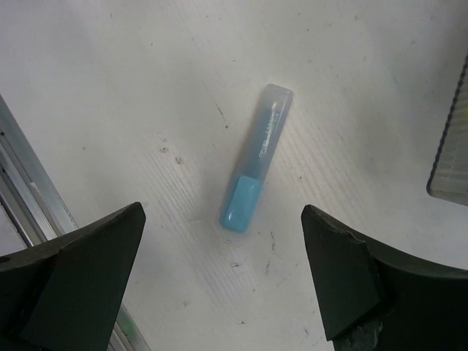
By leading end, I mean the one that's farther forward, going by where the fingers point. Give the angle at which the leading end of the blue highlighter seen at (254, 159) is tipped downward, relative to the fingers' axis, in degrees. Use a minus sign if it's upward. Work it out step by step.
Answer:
Ends: upper (278, 86); lower (232, 230)
Axis, lower to upper (right, down, forward): x=0.30, y=-0.95, z=-0.05
Fingers: x=0.01, y=-0.77, z=0.64
Result: -43
